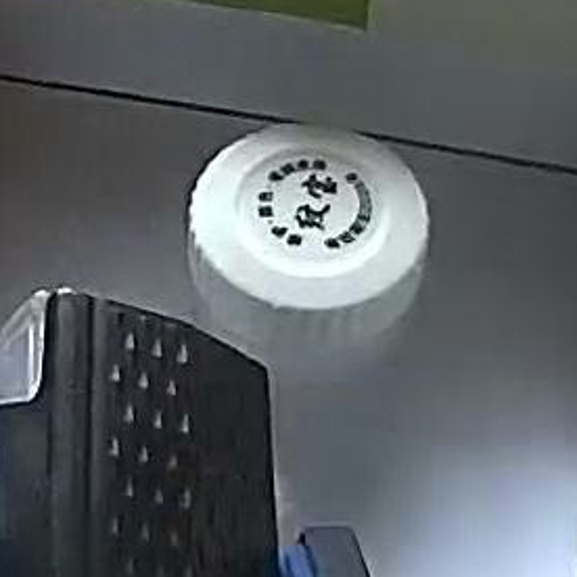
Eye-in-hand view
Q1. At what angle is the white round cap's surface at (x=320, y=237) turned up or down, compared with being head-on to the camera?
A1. 36 deg up.

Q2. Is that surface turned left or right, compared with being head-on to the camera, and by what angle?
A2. 4 deg right.

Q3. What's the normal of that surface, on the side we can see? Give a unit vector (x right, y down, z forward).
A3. (0.04, -0.55, -0.83)

